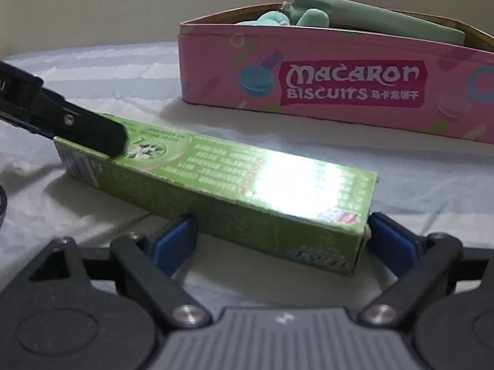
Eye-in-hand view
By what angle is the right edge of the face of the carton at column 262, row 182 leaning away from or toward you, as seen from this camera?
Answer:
toward me by 4 deg
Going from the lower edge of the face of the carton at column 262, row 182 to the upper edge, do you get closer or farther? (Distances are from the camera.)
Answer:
farther
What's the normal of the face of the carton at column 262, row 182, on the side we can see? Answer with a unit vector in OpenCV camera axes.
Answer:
(-0.08, -0.72, -0.69)
